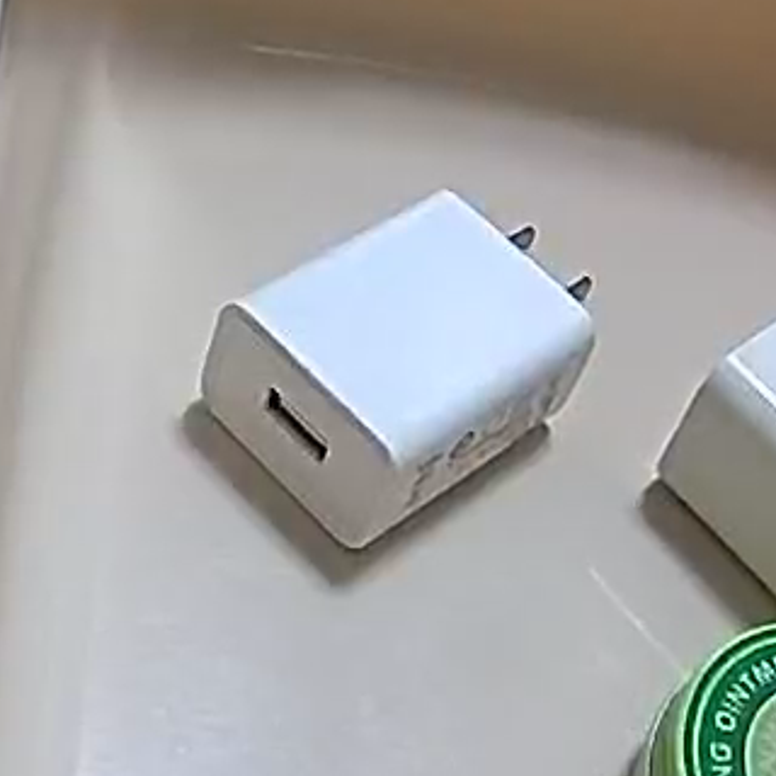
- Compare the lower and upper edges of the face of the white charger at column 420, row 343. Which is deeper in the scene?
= the upper edge
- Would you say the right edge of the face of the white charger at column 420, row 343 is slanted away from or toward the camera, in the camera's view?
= away from the camera
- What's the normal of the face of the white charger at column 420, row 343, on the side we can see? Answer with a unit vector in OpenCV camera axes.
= (0.27, -0.62, -0.74)
